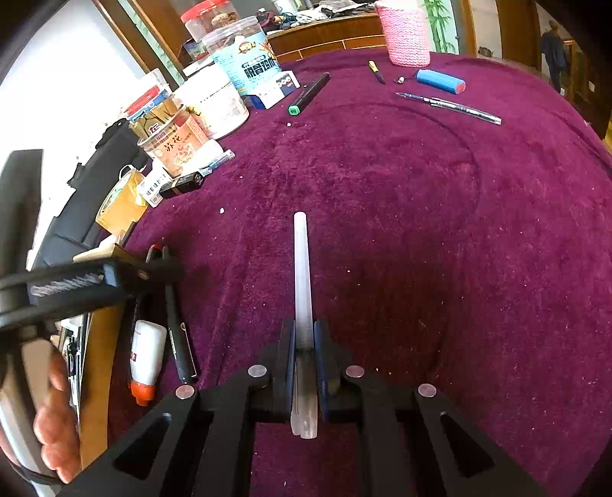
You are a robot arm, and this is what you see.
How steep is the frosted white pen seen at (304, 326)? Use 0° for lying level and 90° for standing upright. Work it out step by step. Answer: Ends: lower (307, 438); upper (300, 212)
Axis, upper to lower (right, down, forward): [0.04, 0.80, -0.60]
Up: [-0.31, -0.51, -0.80]
Result: 4 degrees
